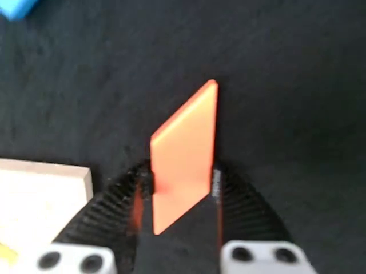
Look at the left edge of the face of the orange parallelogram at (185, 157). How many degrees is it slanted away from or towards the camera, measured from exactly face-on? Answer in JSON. {"direction": "towards", "degrees": 4}
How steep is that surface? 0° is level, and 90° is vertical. 6 degrees
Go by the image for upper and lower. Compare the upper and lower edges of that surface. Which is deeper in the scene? lower
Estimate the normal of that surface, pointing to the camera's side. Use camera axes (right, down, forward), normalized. x=0.05, y=0.52, z=-0.85
